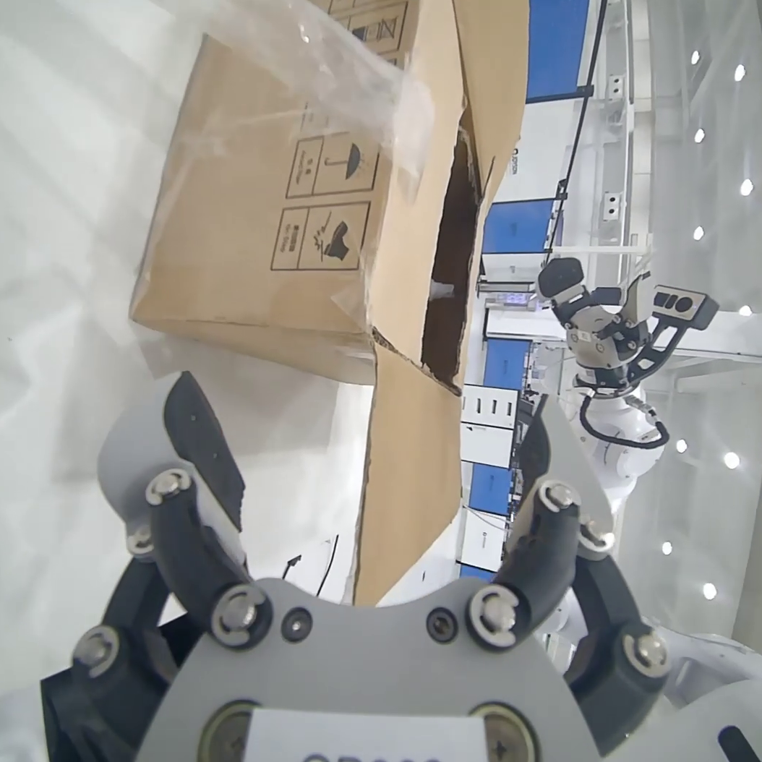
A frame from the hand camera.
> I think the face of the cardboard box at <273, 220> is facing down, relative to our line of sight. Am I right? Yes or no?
No
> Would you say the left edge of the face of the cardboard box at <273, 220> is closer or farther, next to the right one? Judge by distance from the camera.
Farther
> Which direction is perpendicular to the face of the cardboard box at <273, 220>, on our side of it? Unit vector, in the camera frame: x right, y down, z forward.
[-0.34, -0.12, -0.93]
